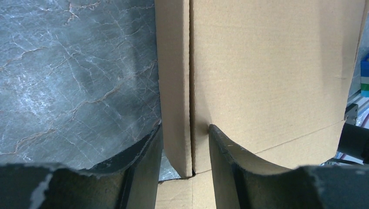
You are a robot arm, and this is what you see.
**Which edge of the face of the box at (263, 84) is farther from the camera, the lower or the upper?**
the lower edge

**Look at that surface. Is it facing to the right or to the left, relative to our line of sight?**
right

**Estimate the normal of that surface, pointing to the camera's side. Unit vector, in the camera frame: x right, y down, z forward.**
(0.47, 0.20, -0.86)

